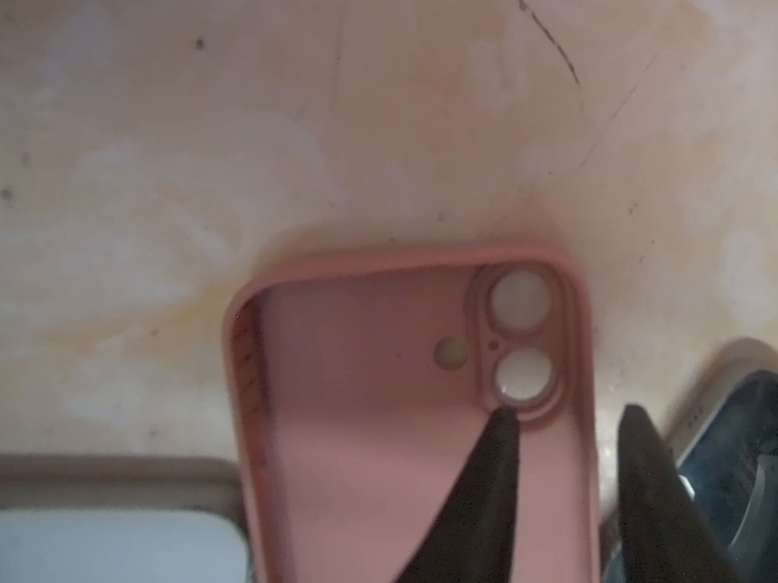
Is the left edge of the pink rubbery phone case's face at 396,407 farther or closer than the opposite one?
Farther.
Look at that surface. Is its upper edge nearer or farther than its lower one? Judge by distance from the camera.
Nearer.
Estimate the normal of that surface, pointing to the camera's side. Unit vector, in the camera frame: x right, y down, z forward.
(-0.19, 0.34, -0.92)
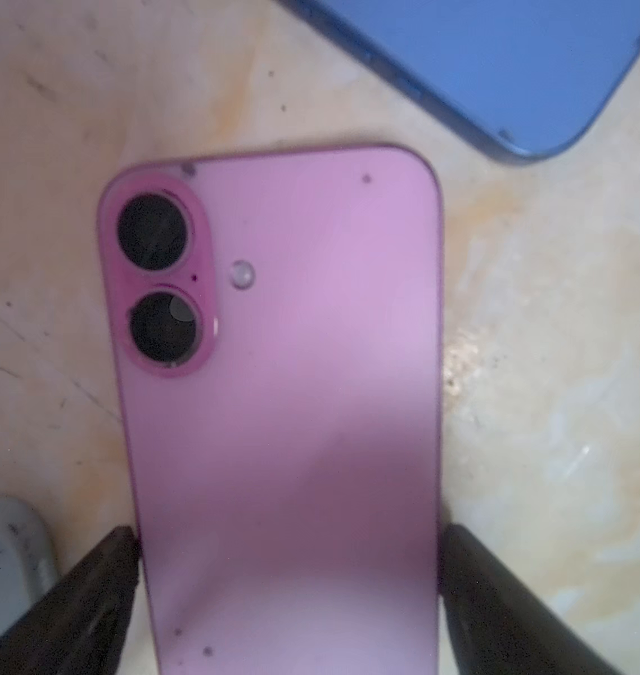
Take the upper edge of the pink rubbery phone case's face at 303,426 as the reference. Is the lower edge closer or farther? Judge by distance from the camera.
Farther.
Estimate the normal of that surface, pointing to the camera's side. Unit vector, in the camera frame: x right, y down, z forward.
(0.06, 0.18, -0.98)
